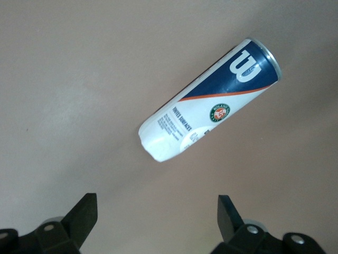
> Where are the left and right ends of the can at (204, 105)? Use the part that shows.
(147, 152) and (270, 52)
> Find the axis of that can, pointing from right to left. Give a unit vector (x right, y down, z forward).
(-0.75, 0.62, 0.24)
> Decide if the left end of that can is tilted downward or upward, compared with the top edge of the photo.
Down
